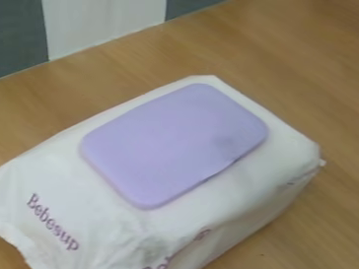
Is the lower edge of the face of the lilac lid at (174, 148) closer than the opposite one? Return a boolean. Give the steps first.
Normal (right, down, forward): x=0.28, y=-0.64, z=-0.71
Result: True

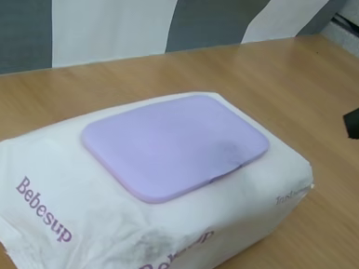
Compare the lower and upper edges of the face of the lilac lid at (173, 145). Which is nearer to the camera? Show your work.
Normal (right, down, forward): x=0.35, y=-0.70, z=-0.62
Result: The lower edge.

